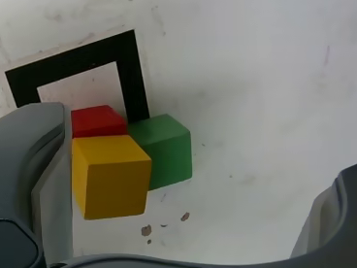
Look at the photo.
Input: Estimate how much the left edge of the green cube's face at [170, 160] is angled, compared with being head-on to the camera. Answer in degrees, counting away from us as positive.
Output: -31
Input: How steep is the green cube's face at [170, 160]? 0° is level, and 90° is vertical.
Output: 2°.
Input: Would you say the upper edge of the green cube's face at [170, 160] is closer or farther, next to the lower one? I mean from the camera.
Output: Closer.
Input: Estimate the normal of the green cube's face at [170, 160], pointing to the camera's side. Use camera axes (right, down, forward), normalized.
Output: [0.49, 0.36, -0.79]
